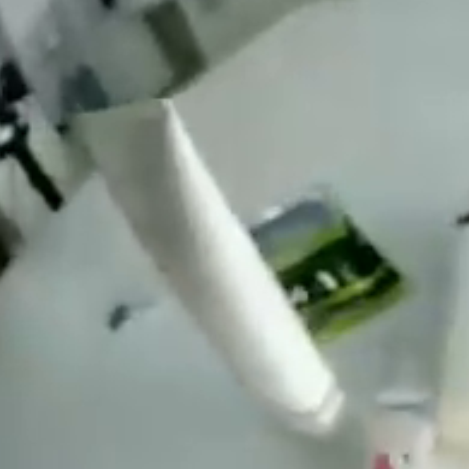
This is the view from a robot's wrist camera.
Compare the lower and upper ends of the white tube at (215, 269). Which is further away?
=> the lower end
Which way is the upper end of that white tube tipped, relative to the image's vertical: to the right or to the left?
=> to the left
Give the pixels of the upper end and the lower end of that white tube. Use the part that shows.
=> (112, 102) and (330, 429)
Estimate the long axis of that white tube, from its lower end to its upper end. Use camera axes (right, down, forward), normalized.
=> [-0.46, -0.75, -0.48]
